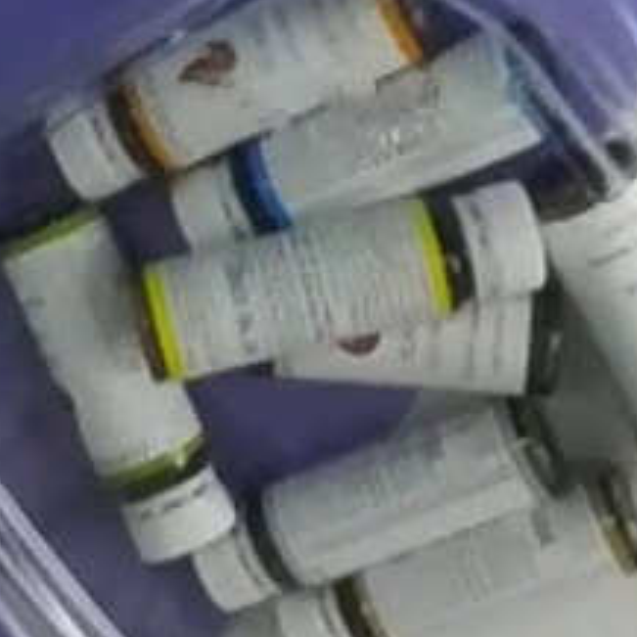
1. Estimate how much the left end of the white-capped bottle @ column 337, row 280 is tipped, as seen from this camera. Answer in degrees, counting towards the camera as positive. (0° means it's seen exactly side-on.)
0
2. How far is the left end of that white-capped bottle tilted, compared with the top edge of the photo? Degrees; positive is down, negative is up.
15
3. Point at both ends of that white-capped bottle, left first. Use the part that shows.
column 142, row 333 and column 538, row 226
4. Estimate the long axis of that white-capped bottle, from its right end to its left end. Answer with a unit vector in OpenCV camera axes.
(-0.97, 0.26, 0.01)
